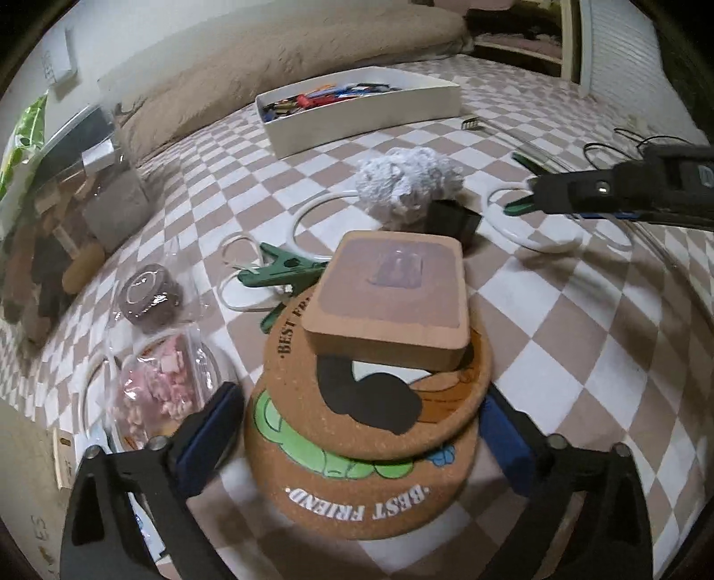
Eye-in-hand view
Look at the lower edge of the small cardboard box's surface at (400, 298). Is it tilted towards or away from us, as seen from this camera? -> Towards us
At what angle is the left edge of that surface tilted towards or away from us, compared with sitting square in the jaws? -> Away from us by 7°
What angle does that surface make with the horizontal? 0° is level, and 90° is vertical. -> 10°
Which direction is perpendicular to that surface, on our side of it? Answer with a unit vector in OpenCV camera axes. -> [-0.09, -0.74, -0.67]
